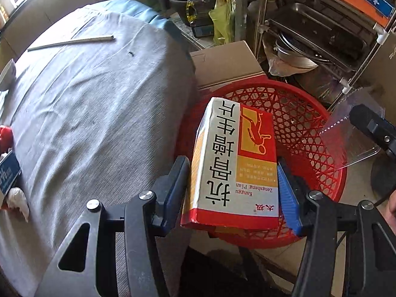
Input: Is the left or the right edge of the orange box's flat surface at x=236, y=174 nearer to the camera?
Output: left
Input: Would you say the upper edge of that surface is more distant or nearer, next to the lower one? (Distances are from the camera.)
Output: more distant
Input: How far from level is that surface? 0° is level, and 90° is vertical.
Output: 23°
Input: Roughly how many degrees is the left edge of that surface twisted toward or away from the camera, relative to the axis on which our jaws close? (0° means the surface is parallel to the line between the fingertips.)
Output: toward by 18°
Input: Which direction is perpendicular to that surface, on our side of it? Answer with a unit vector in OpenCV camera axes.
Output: [0.19, -0.39, -0.90]
